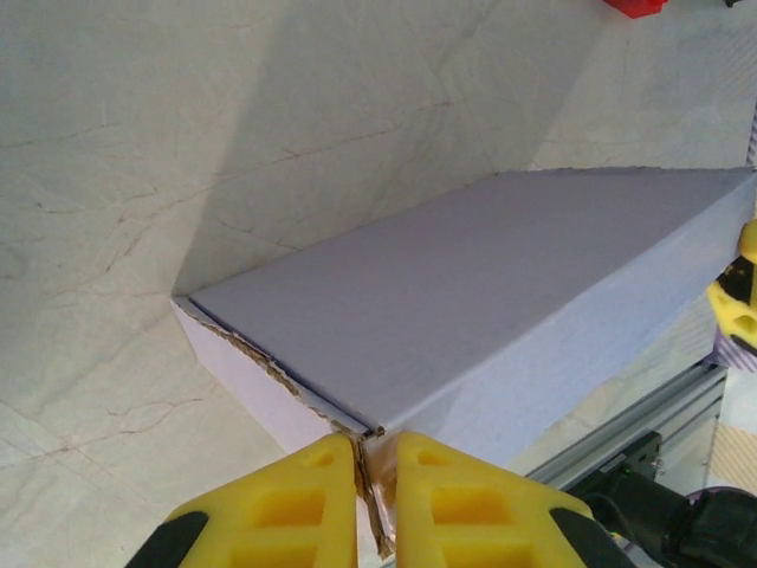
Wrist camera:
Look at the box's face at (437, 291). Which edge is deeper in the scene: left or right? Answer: left
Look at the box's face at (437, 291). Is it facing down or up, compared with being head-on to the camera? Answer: up
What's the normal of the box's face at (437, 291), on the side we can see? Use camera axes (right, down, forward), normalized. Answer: [-0.19, -0.91, -0.38]
